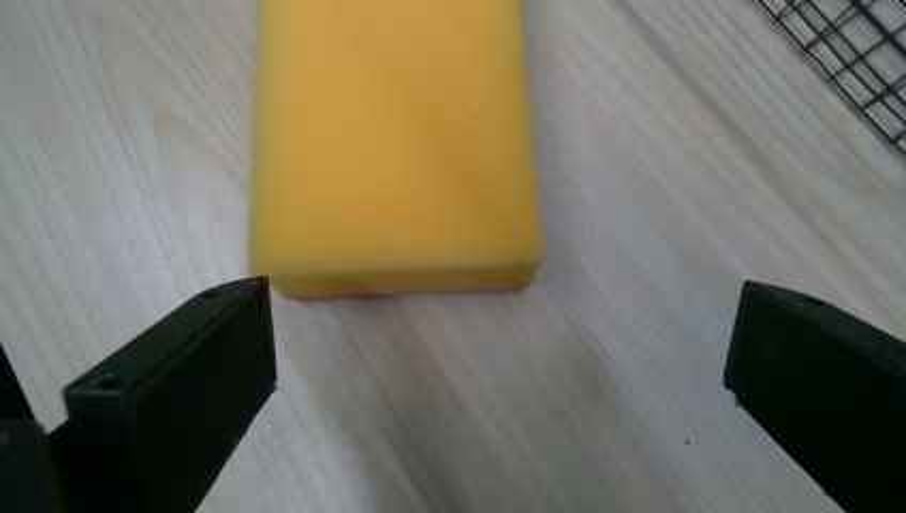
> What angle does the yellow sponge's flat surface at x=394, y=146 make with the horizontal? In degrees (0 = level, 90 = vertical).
1°
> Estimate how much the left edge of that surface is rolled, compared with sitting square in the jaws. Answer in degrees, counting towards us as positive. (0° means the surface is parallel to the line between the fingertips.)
-1
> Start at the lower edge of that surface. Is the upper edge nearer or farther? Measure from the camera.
farther
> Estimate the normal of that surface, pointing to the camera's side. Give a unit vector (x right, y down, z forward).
(-0.01, -0.18, -0.98)
